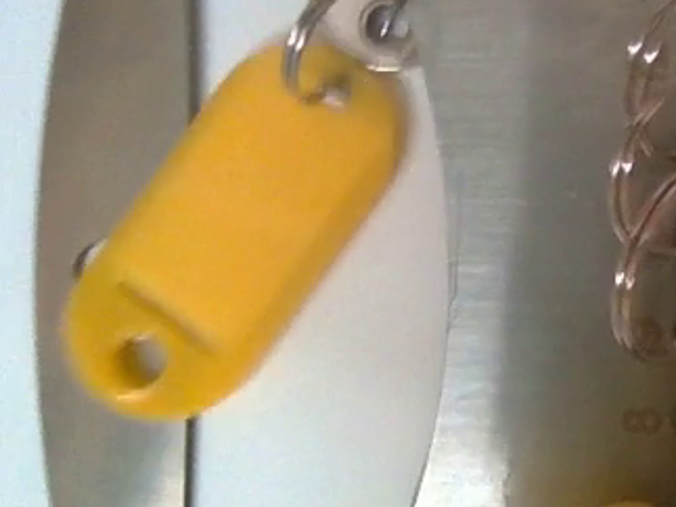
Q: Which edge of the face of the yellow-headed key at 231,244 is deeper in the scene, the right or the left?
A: Left.
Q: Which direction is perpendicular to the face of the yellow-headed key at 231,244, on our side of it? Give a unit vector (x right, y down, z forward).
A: (-0.36, 0.06, -0.93)
